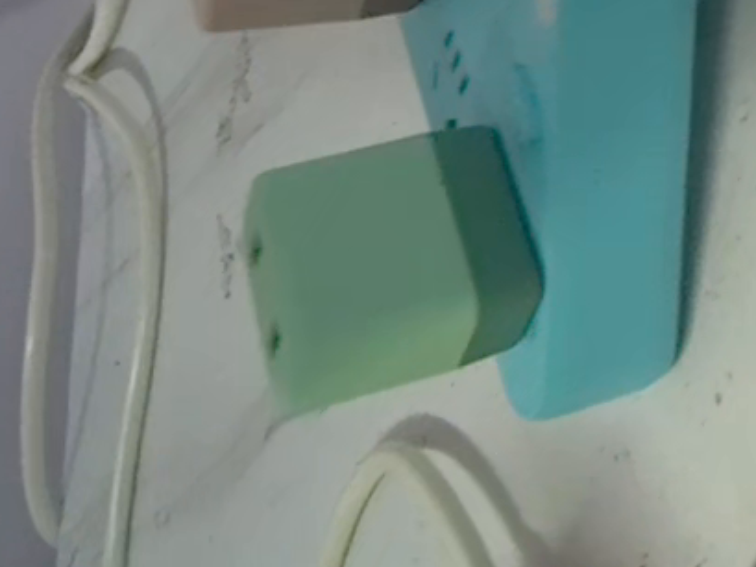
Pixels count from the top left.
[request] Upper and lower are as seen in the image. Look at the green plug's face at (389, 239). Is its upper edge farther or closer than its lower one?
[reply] farther
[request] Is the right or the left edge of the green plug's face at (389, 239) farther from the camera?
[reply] the right edge
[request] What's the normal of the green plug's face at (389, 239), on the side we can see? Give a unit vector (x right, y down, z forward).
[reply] (0.12, -0.45, -0.88)
